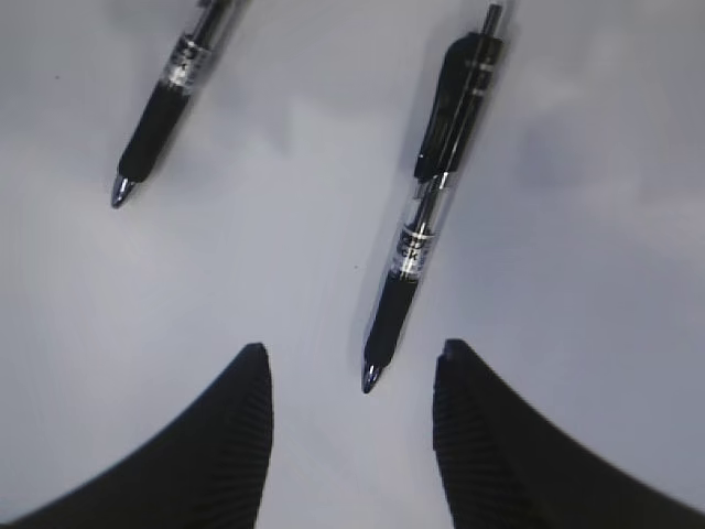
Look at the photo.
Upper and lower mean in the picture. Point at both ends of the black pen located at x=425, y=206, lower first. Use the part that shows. x=367, y=393 and x=489, y=1
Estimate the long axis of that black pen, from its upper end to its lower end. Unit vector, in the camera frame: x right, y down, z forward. [-0.23, 0.88, 0.41]
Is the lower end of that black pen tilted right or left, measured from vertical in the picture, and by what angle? left by 17°
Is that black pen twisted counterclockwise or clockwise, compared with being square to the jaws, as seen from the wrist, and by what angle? clockwise by 13°
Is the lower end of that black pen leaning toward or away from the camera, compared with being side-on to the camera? away from the camera
